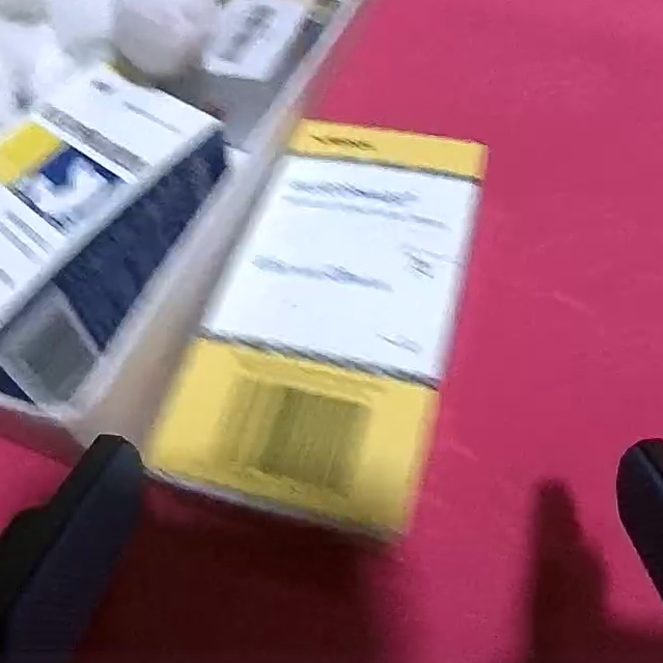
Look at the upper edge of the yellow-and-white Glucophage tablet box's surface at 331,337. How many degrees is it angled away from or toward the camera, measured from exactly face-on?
31° away from the camera
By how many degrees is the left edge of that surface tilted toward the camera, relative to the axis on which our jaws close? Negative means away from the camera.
0
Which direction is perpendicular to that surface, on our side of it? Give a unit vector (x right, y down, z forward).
x=-0.06, y=-0.52, z=-0.85
